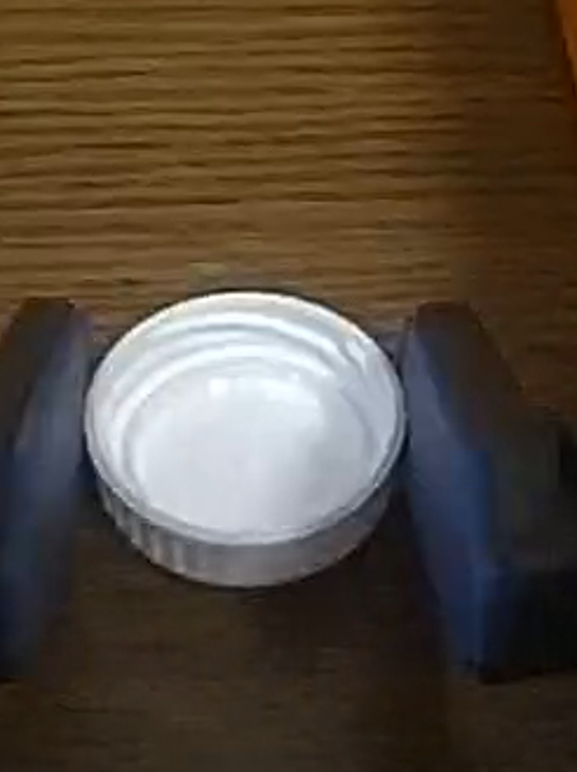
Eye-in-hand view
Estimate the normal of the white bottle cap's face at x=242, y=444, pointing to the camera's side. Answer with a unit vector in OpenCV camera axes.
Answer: (0.07, -0.45, -0.89)
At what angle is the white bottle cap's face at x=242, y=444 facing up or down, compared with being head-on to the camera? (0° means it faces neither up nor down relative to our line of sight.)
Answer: 25° up
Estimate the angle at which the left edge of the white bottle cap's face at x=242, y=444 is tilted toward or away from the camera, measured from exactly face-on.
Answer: 3° toward the camera
